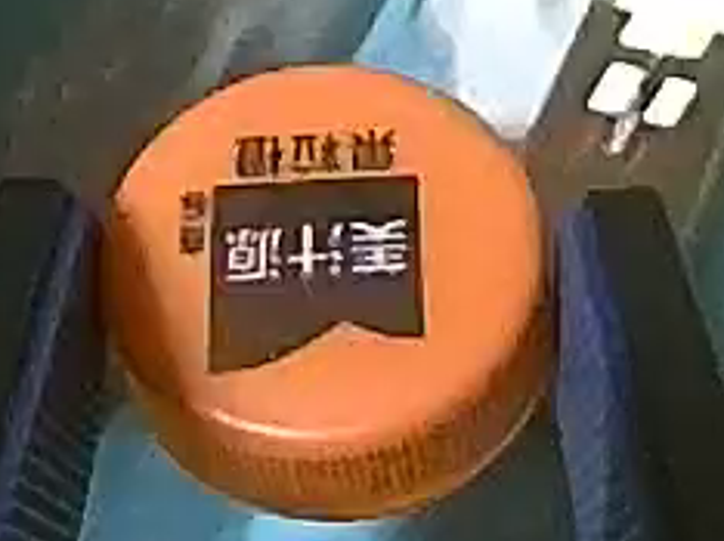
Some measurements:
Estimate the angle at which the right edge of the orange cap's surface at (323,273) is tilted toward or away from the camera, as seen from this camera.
toward by 4 deg
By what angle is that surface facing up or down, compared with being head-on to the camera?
up by 26 deg
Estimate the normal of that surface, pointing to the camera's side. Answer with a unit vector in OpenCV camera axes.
x=-0.05, y=-0.44, z=-0.89
